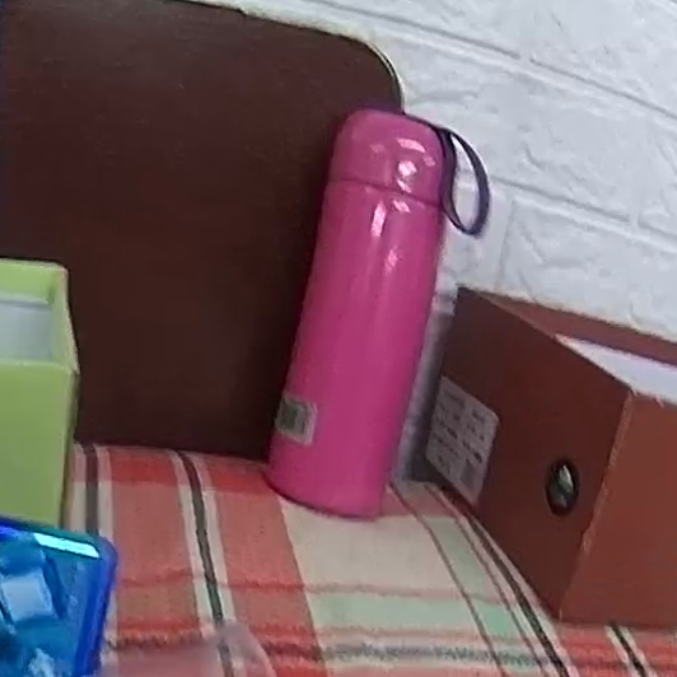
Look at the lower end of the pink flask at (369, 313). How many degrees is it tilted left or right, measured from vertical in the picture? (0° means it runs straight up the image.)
13 degrees left
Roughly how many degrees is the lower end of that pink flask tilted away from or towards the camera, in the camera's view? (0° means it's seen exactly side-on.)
2 degrees towards
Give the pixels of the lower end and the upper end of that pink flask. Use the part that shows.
(317, 508) and (408, 115)
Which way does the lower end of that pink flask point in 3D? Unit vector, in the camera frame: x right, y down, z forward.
x=-0.26, y=0.96, z=0.00
